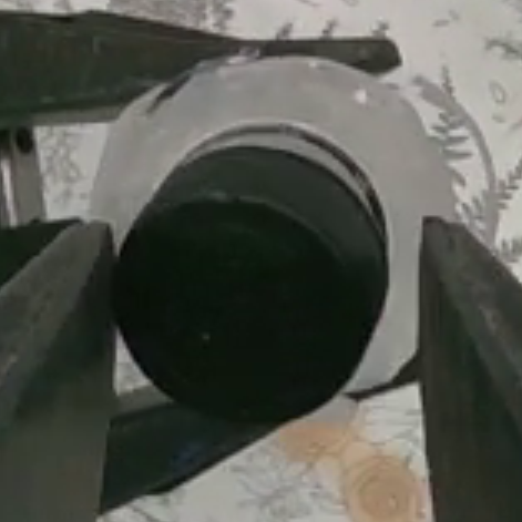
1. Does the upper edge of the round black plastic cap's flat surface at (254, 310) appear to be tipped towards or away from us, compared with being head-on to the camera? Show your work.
Normal (right, down, forward): x=-0.05, y=0.35, z=-0.94
Result: Towards us
